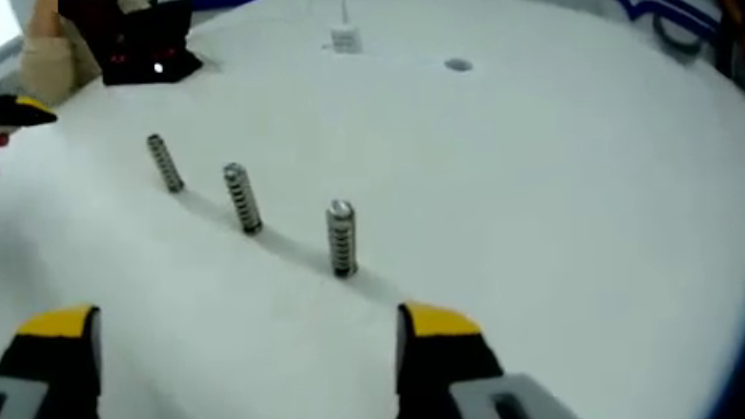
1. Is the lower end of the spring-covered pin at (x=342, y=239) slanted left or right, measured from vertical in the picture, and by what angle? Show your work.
Ends: lower (x=343, y=277); upper (x=339, y=200)
Result: 3 degrees right.
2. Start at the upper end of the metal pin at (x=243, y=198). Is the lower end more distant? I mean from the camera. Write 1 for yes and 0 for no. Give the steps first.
Ends: lower (x=255, y=233); upper (x=231, y=163)
Axis, upper to lower (right, down, forward): (0.00, 0.70, 0.72)
Result: 1
